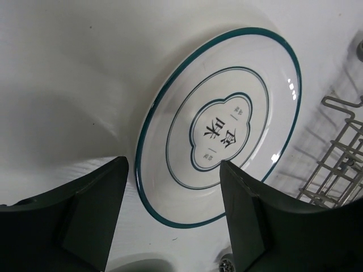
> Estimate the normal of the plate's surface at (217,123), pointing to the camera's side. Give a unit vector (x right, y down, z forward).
(0.52, 0.43, -0.73)
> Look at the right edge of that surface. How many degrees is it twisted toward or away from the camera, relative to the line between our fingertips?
32 degrees away.
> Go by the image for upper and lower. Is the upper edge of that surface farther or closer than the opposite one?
Closer.
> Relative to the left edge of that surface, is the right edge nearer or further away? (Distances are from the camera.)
Further away.
